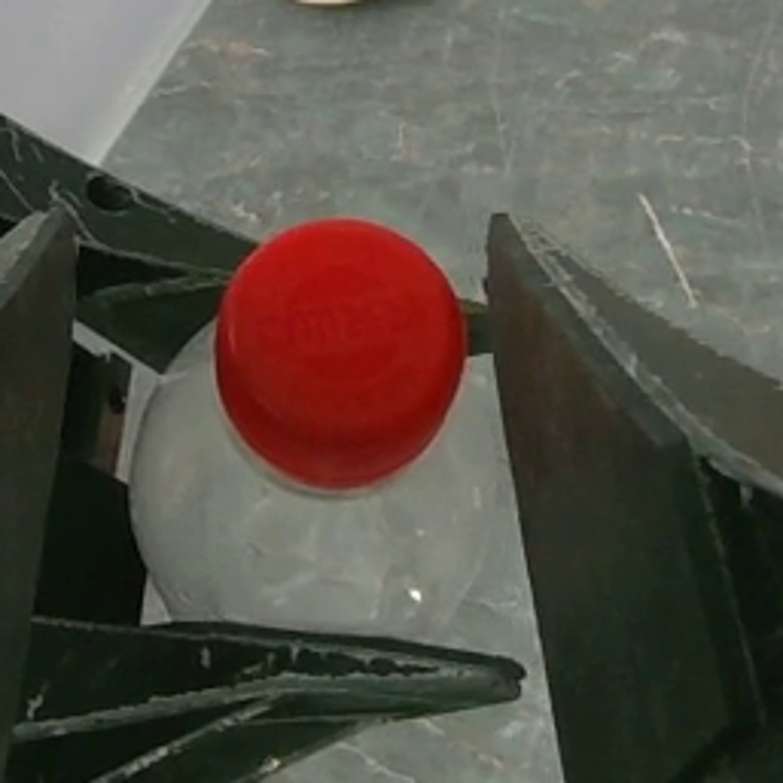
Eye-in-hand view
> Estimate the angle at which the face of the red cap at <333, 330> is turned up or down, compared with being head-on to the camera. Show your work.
Normal (right, down, forward): [0.05, -0.23, -0.97]
Result: 16° up
